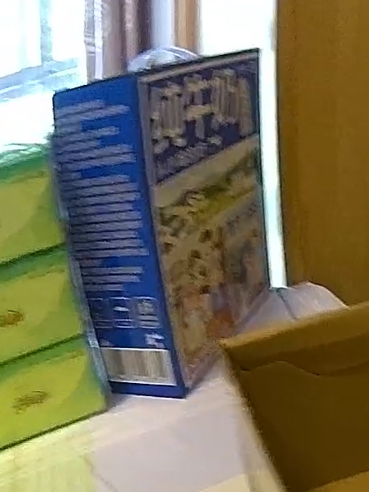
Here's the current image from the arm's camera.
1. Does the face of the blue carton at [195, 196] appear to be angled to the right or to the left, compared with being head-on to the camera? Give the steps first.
Normal (right, down, forward): x=0.86, y=0.01, z=-0.51
Result: to the right
